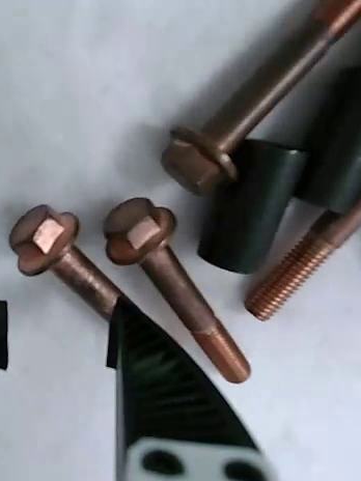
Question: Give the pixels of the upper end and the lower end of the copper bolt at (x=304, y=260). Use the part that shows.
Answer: (x=359, y=201) and (x=253, y=314)

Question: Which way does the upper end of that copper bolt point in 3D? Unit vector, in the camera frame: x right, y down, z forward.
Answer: [0.60, -0.78, -0.16]

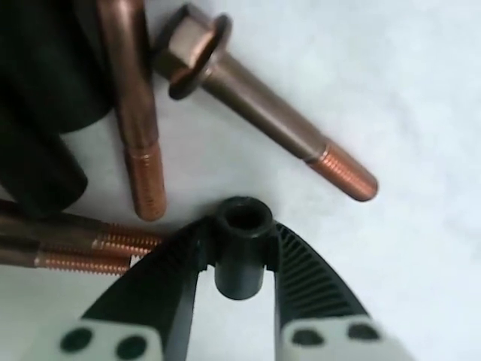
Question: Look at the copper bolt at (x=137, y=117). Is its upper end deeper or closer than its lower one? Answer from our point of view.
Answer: closer

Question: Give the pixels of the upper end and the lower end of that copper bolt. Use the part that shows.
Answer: (x=119, y=0) and (x=153, y=220)

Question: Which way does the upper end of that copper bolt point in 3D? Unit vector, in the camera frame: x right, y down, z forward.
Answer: [0.08, -0.72, -0.69]

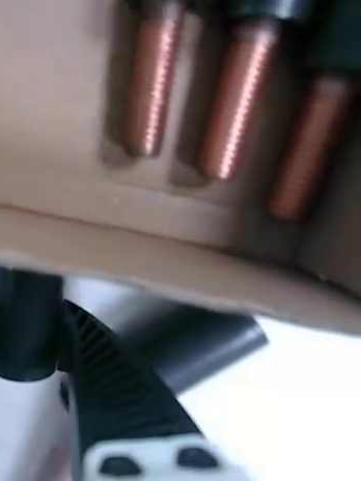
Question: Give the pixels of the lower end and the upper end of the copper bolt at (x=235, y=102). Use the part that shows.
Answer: (x=214, y=178) and (x=258, y=17)

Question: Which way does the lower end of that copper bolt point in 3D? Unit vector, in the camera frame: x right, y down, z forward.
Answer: [-0.23, 0.95, 0.19]

